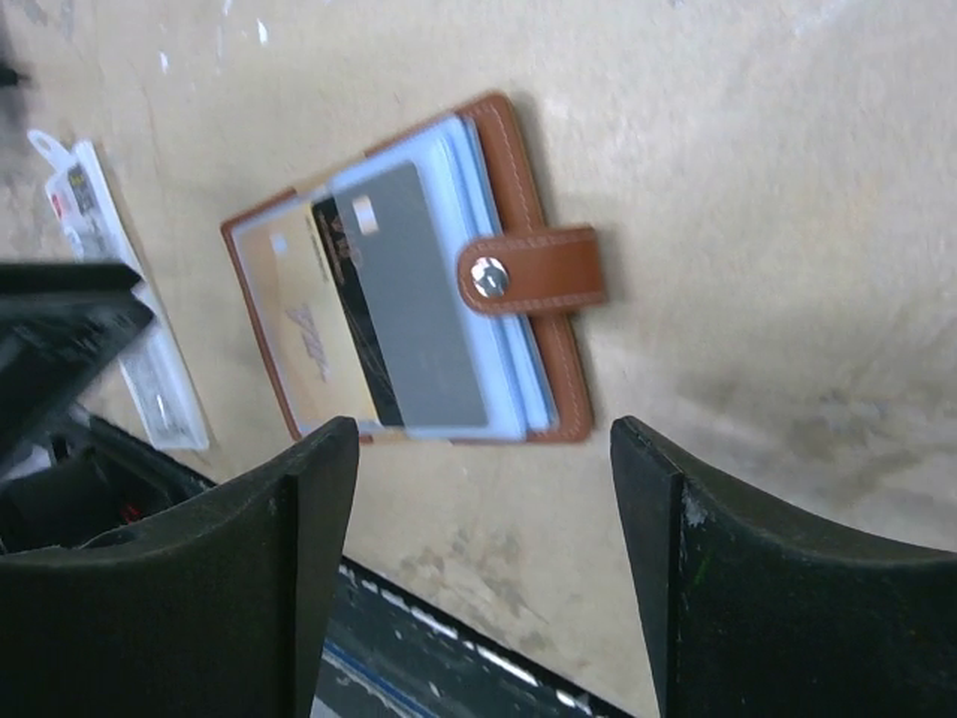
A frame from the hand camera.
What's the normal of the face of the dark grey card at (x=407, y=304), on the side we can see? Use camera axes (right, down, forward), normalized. x=-0.59, y=0.32, z=-0.74
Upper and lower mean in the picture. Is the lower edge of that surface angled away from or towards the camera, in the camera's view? Away.
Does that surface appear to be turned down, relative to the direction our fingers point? Nope.
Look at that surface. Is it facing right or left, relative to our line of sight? Left.
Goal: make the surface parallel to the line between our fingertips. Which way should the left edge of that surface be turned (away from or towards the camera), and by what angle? Turn it towards the camera by 35°.
